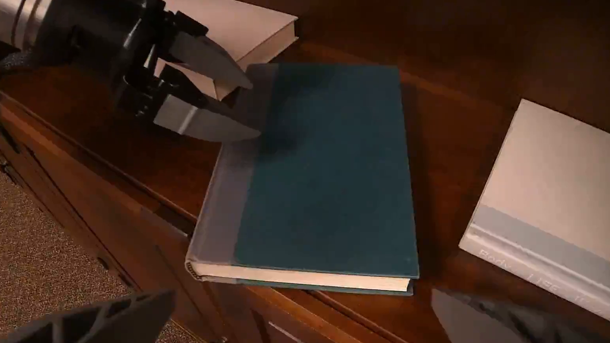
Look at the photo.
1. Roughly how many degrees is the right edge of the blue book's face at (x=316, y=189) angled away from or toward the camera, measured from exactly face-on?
1° toward.
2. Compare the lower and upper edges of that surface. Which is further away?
Upper.
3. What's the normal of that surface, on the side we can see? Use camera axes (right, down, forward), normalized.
(-0.04, -0.66, -0.75)
